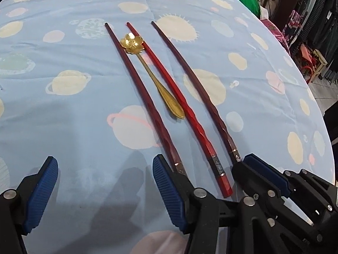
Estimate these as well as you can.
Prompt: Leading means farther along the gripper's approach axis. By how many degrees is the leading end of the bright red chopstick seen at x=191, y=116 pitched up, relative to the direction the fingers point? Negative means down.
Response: 42

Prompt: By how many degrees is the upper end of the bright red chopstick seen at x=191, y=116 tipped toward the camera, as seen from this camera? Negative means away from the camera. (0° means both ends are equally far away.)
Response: -21

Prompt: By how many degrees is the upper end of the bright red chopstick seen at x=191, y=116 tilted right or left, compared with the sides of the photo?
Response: Left by 29°.

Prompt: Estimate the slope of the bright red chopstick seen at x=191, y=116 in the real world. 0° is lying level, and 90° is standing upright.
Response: 0°.

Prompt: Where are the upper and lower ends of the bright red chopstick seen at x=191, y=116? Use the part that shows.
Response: x=142, y=42 and x=228, y=196

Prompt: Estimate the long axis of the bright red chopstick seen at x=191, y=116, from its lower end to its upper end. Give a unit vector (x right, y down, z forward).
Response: [-0.44, -0.85, 0.29]

